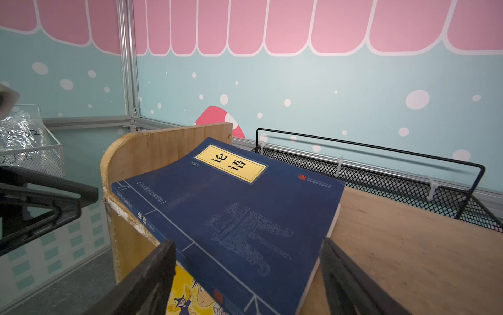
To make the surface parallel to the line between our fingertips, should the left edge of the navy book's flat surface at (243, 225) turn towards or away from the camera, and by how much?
0 degrees
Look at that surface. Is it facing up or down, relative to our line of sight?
Up
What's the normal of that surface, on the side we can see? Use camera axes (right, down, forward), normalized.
x=0.01, y=-0.89, z=-0.45
